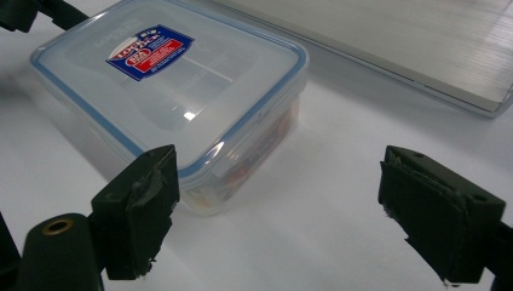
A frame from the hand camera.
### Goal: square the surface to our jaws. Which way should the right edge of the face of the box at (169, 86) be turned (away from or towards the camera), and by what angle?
turn it 6 degrees away from the camera

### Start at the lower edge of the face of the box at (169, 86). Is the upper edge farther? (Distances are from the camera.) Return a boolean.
true

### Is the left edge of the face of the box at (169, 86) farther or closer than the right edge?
farther

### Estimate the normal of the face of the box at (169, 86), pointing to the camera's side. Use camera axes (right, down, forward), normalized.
(-0.09, -0.53, -0.84)

